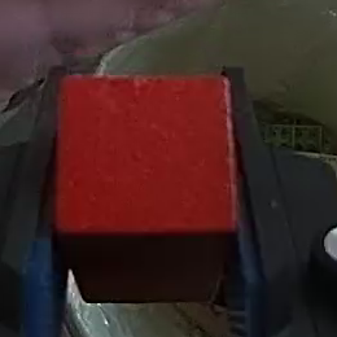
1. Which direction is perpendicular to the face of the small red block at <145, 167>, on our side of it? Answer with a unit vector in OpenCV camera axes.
x=0.03, y=-0.33, z=-0.94
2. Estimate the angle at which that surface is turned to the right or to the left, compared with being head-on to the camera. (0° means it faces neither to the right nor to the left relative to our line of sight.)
0 deg
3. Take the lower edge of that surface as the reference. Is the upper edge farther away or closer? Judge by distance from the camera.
farther away
